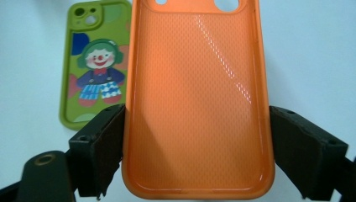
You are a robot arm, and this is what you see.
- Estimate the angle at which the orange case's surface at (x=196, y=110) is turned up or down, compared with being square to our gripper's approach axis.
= 31 deg up
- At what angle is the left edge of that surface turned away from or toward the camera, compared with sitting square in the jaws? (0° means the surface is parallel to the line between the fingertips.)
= 0 deg
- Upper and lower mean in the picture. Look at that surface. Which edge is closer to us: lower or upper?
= lower
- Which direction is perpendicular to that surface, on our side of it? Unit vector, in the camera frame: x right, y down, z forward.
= [0.02, -0.23, -0.97]
